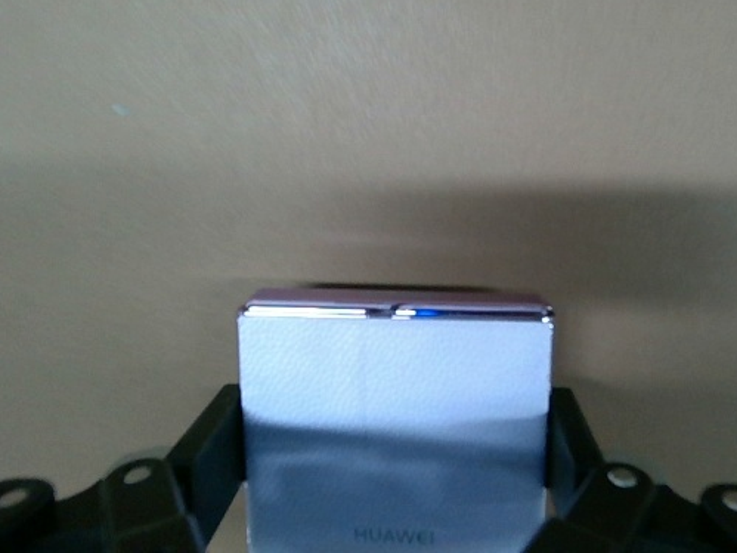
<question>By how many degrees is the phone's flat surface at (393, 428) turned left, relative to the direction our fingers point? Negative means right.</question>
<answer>2</answer>
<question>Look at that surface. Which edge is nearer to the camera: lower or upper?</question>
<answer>the upper edge</answer>
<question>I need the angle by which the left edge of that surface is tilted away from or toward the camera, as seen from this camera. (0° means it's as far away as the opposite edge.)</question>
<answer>away from the camera by 6 degrees</answer>
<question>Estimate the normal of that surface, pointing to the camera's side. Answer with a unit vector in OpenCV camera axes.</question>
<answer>[-0.14, 0.24, -0.96]</answer>
